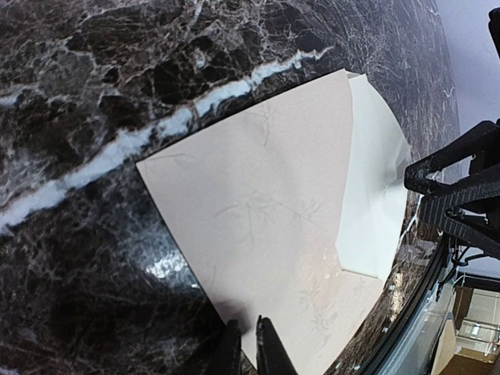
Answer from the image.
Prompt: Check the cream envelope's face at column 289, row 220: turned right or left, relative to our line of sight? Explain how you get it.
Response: Normal (right, down, forward): x=0.63, y=0.06, z=-0.77
Result: Right.

